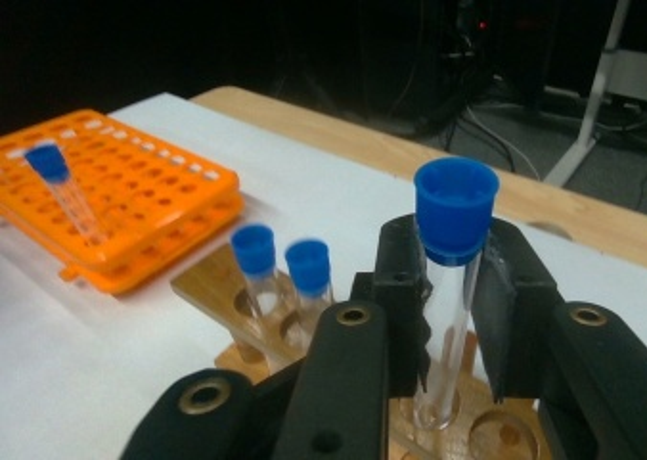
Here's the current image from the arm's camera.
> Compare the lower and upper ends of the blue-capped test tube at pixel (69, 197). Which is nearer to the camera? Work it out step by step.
Ends: upper (37, 146); lower (99, 243)
Axis, lower to upper (right, down, forward): x=-0.05, y=-0.71, z=-0.70
Result: upper
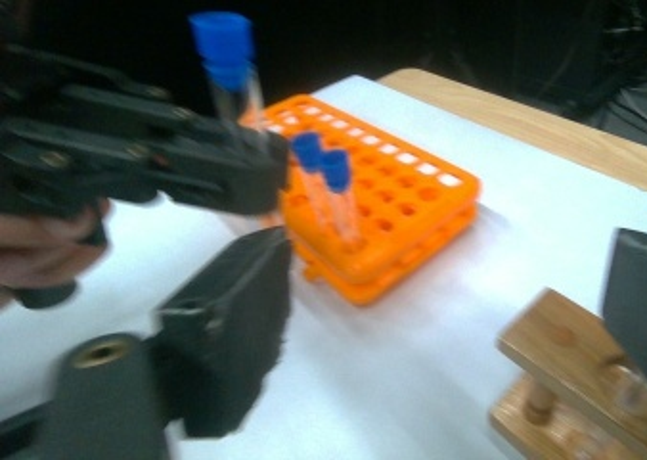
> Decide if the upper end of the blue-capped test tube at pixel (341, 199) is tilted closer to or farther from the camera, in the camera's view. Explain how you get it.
Ends: upper (332, 150); lower (350, 247)
Axis, lower to upper (right, down, forward): x=-0.16, y=-0.64, z=-0.75
Result: closer
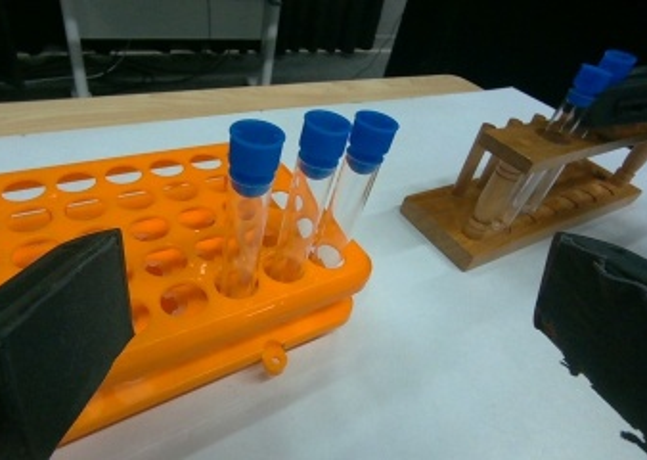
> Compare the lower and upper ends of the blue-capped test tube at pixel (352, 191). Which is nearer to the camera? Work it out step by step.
Ends: upper (385, 114); lower (321, 265)
Axis, lower to upper (right, down, forward): x=0.28, y=-0.71, z=-0.65
Result: upper
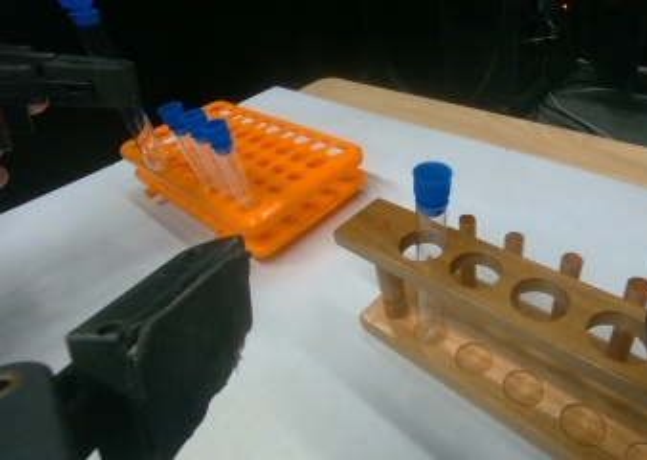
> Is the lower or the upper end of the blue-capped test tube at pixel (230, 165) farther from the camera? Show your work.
Ends: lower (247, 208); upper (212, 120)
Axis, upper to lower (right, down, forward): x=0.17, y=0.72, z=0.67
Result: lower
